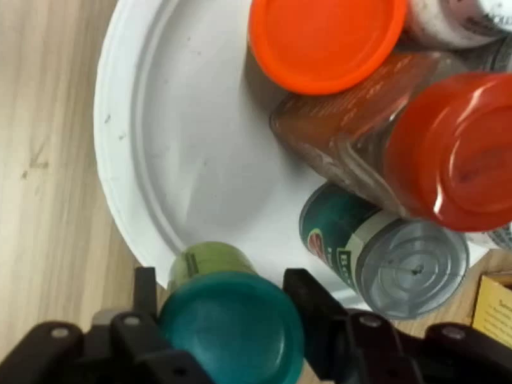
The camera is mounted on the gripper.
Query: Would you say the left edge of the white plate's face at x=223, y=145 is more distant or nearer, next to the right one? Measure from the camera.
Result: nearer
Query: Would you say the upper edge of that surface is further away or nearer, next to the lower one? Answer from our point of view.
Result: nearer
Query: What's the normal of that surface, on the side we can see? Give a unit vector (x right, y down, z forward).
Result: (0.34, 0.25, -0.91)
